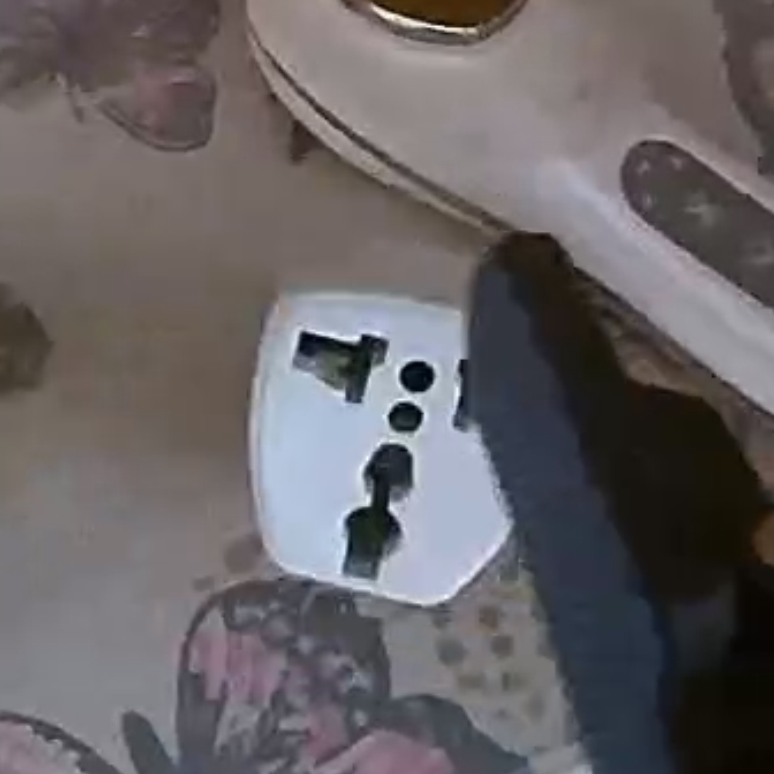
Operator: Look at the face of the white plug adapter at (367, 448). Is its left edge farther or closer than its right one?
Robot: farther
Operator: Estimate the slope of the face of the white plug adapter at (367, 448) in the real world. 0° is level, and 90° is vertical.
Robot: 48°
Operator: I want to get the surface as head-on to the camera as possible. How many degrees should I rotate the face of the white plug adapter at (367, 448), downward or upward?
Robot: turn it 19° up
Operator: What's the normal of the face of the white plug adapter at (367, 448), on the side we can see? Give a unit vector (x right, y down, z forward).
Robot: x=-0.15, y=0.28, z=-0.95
